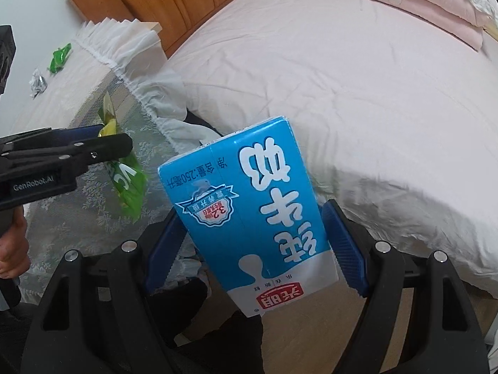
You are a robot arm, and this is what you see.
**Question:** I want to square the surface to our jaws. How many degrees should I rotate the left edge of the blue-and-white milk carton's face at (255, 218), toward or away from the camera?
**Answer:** Turn it away from the camera by 6°.

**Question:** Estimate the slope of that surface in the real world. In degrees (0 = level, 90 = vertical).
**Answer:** 36°.

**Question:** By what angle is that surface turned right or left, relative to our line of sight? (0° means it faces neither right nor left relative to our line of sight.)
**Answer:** Right by 7°.

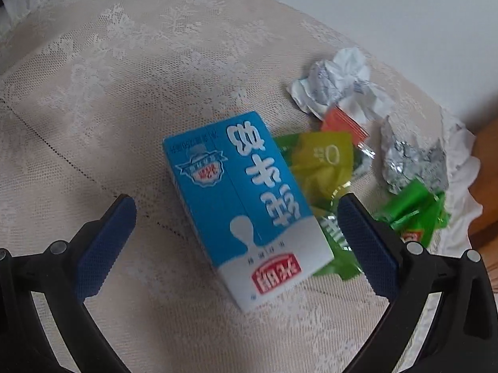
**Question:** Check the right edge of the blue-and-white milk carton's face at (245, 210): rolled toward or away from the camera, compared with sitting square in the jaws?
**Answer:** Away.

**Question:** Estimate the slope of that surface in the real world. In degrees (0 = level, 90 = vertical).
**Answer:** 1°.

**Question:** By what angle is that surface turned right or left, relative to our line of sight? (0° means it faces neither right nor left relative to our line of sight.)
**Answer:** Right by 13°.

